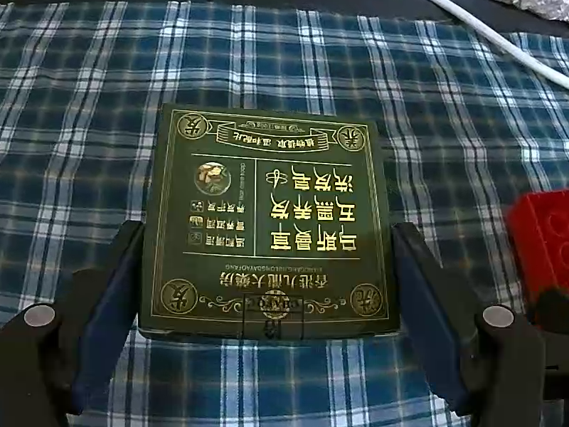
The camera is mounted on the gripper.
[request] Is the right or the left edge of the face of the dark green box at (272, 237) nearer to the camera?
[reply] left
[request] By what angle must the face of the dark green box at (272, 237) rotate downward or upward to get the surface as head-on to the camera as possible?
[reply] turn it down by 17°
